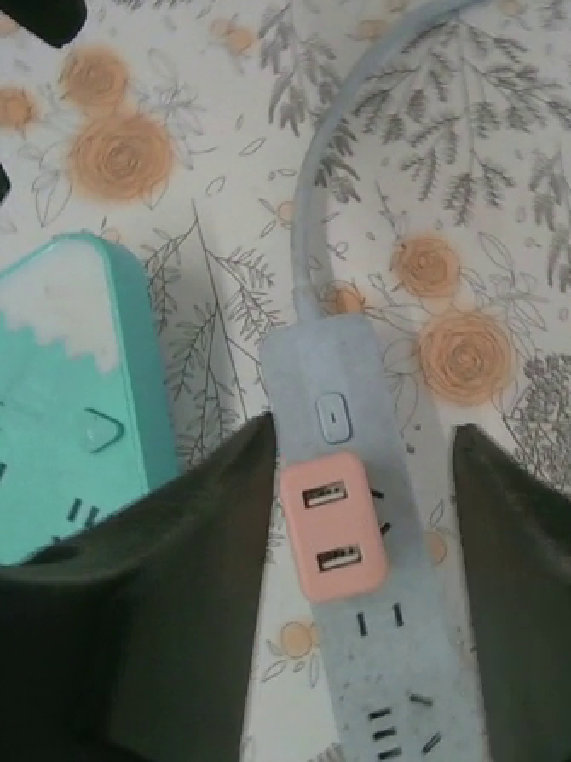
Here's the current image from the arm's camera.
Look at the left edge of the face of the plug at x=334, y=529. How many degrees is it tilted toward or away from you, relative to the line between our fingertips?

1° toward.

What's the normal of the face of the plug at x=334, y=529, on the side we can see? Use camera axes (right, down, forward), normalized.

[-0.11, -0.18, -0.98]

